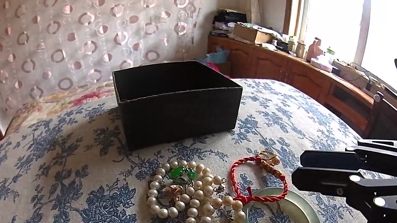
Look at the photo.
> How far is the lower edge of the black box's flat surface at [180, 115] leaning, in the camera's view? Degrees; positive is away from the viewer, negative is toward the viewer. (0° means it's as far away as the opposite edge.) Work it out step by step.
Normal (right, down, forward): (0.41, 0.45, -0.80)
Result: 29
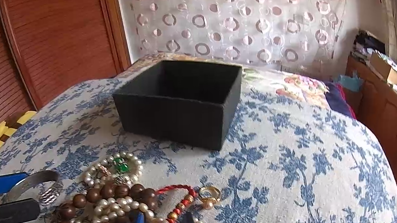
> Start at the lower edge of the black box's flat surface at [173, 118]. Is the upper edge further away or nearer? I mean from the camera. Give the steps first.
Normal (right, down, forward): (-0.32, 0.50, -0.80)
Result: Nearer
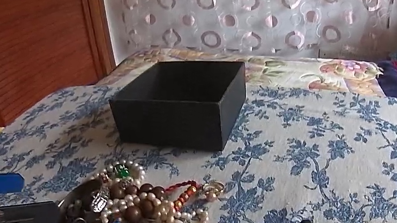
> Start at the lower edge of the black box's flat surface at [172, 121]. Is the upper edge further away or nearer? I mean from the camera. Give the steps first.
Normal (right, down, forward): (-0.32, 0.47, -0.82)
Result: Nearer
